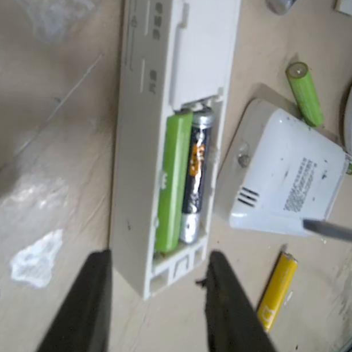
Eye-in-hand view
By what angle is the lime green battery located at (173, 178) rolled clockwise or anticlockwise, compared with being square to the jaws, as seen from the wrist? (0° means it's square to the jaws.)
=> Clockwise by 6°
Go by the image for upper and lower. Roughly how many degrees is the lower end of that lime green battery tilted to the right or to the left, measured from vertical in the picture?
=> Left by 6°
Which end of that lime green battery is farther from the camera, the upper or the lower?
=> Lower
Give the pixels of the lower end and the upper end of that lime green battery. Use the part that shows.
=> (165, 253) and (181, 110)
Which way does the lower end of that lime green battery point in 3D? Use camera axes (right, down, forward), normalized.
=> (-0.11, 0.86, 0.50)
